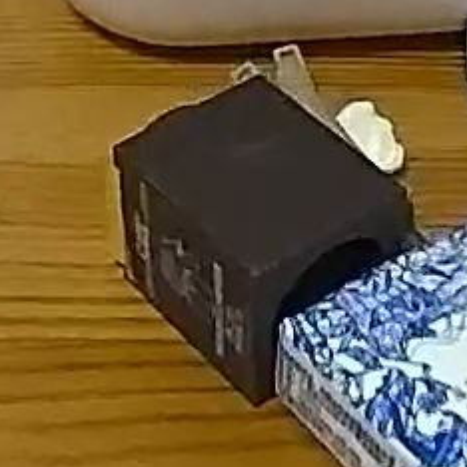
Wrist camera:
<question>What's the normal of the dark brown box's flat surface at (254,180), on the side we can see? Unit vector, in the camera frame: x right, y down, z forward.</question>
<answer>(-0.04, -0.70, -0.71)</answer>
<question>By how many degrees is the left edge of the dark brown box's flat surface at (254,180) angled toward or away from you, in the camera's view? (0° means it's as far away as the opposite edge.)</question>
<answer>Away by 3°</answer>
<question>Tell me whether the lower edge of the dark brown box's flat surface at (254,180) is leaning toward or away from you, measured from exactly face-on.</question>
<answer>Toward</answer>
